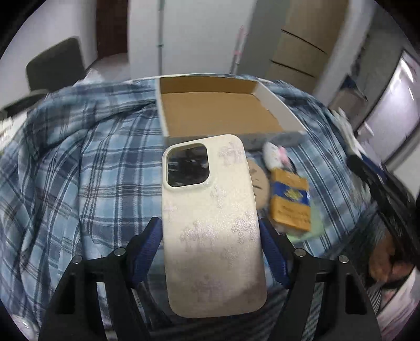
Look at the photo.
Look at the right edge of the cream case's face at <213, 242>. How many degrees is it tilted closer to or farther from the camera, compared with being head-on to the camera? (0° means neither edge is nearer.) 5 degrees closer
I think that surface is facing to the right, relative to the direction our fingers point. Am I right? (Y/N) N
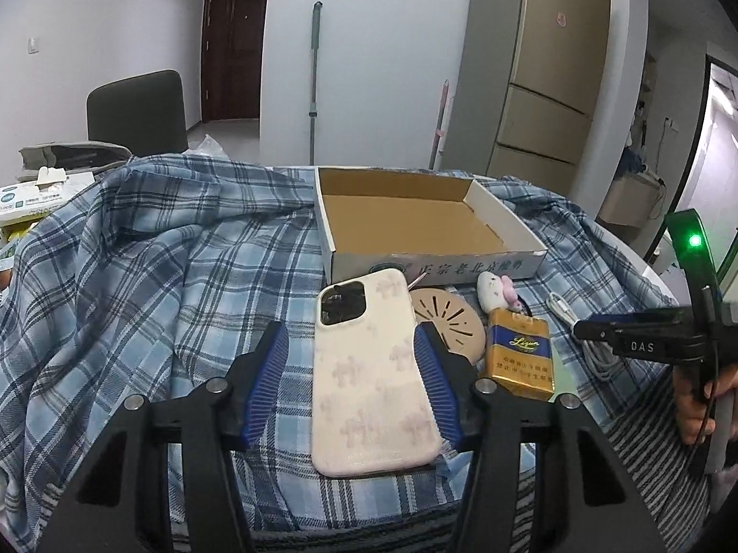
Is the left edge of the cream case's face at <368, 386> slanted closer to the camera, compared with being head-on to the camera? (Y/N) N
